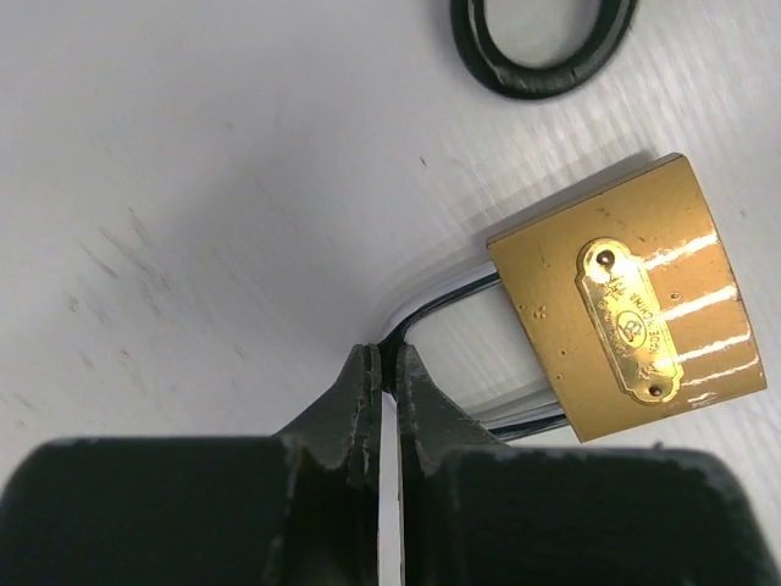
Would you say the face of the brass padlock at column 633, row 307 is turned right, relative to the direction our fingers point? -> No
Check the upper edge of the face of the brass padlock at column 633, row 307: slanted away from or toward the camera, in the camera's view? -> Toward
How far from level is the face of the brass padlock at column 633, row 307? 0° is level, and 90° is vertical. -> 2 degrees
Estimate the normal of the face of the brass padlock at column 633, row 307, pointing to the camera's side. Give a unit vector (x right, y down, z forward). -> (-0.15, 0.31, -0.94)
